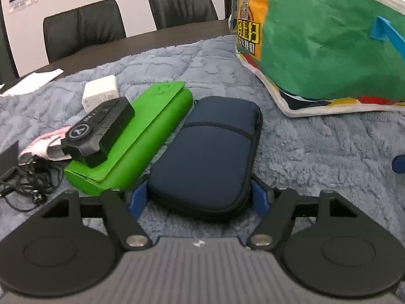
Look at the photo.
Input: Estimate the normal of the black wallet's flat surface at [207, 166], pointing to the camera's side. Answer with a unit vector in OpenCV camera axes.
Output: [-0.04, -0.69, -0.72]
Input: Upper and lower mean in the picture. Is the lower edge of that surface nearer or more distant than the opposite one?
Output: Nearer
